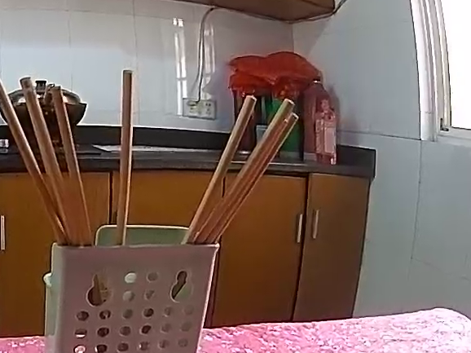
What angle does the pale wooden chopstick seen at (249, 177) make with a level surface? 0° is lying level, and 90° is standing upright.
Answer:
60 degrees.
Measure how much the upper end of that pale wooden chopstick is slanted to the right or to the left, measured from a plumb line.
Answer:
29 degrees right.
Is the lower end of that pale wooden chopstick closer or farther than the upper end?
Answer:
Farther.
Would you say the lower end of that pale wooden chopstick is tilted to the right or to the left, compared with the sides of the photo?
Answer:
Left.
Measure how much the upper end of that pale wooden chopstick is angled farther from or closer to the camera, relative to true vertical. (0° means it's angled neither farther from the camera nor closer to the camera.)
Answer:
7 degrees closer.
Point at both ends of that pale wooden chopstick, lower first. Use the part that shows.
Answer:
(200, 249) and (294, 103)
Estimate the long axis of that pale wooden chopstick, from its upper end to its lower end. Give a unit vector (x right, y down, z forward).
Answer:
x=-0.56, y=0.81, z=0.18
